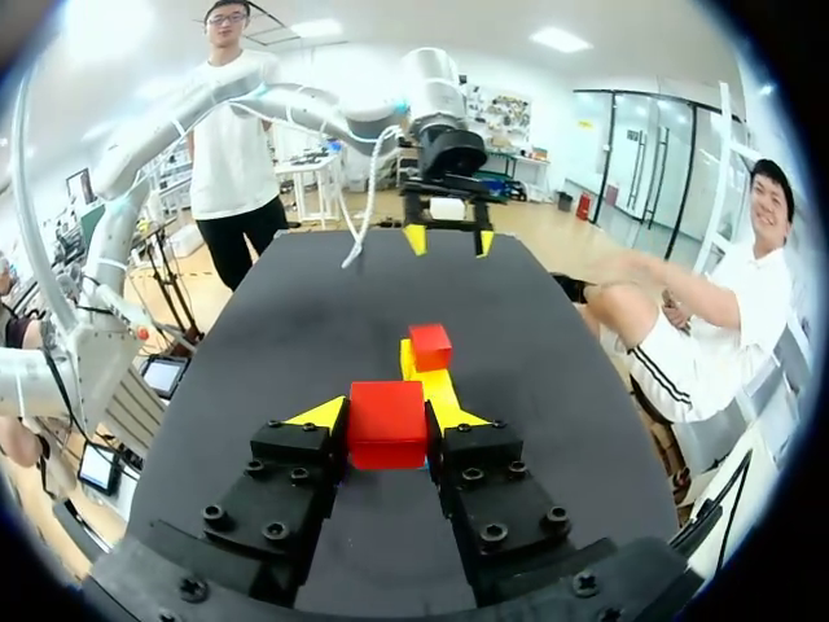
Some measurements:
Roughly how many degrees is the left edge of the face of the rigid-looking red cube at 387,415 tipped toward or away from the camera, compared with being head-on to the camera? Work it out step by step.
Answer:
Normal (right, down, forward): [0.08, -0.81, -0.58]
Result: 1 degree toward the camera
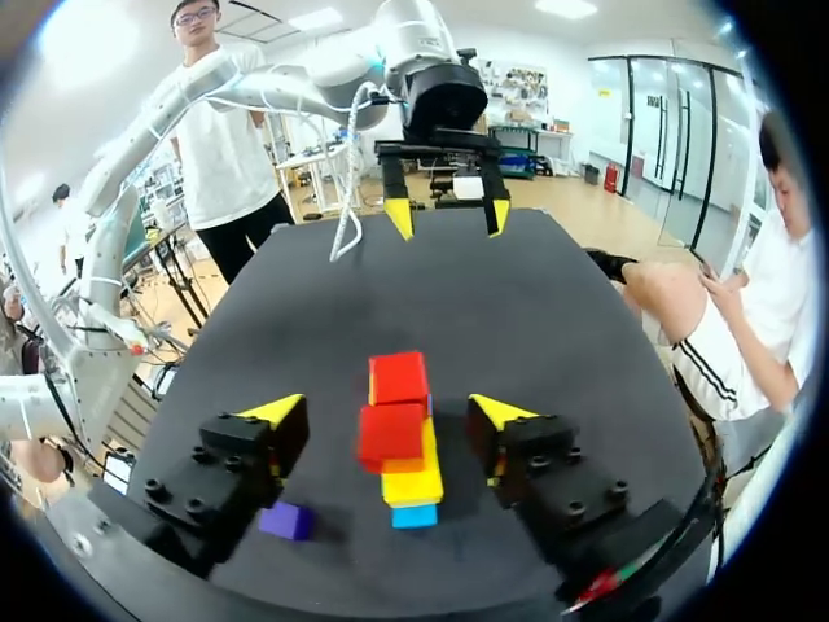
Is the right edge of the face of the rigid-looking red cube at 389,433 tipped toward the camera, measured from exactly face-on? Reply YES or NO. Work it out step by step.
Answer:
Normal (right, down, forward): [-0.07, -0.71, -0.70]
Result: YES
